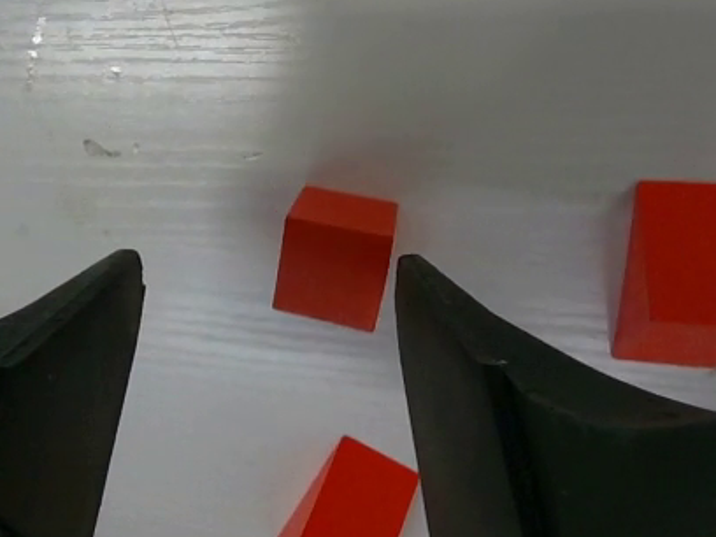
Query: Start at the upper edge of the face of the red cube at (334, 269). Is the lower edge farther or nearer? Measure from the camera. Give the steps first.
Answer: Normal (right, down, forward): x=-0.12, y=0.38, z=-0.92
Result: Farther.
